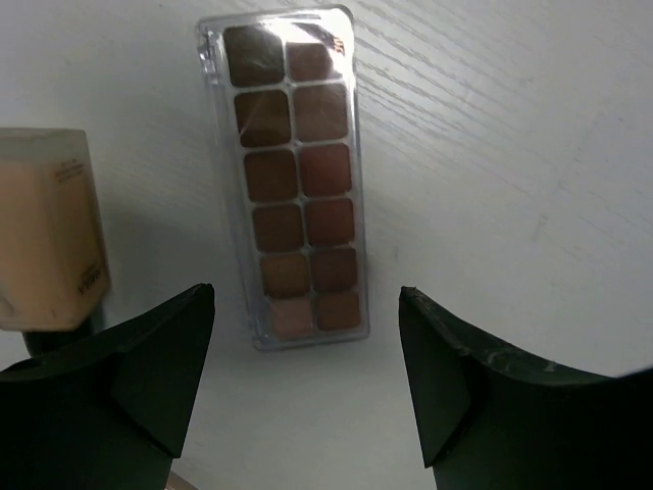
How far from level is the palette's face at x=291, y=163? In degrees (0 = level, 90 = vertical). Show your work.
Normal (right, down, forward): (0.07, 0.34, -0.94)
Up: (0.10, 0.36, -0.93)
Result: 2 degrees
